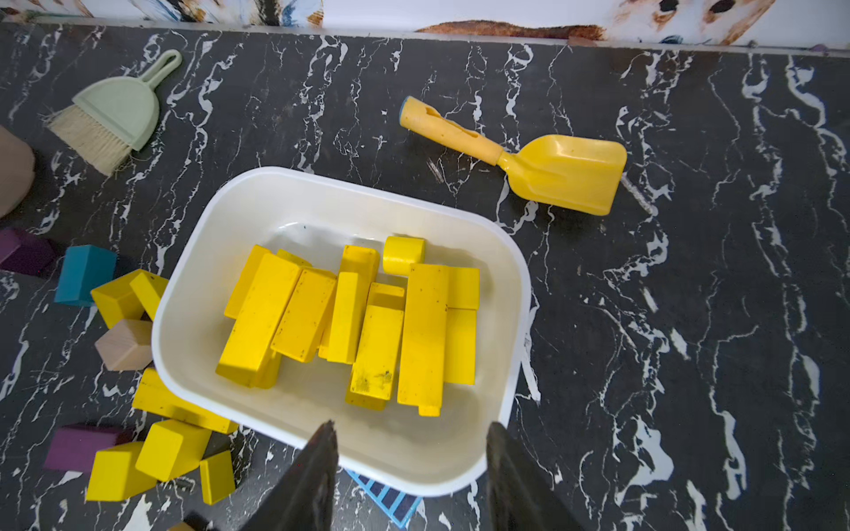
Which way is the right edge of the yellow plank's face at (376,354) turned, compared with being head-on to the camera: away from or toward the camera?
toward

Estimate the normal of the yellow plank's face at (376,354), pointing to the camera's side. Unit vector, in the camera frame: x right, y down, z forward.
x=-0.07, y=-0.28, z=-0.96

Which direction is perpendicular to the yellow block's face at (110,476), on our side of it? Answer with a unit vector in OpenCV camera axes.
x=-0.04, y=-0.24, z=-0.97

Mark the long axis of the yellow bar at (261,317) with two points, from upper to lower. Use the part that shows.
(282,258) and (237,383)

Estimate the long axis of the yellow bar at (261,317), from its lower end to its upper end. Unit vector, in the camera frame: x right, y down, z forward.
x=0.33, y=-0.94, z=0.10

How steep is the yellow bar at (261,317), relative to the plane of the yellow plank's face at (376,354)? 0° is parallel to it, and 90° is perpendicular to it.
8 degrees

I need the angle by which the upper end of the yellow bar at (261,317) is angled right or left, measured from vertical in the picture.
right by 20 degrees

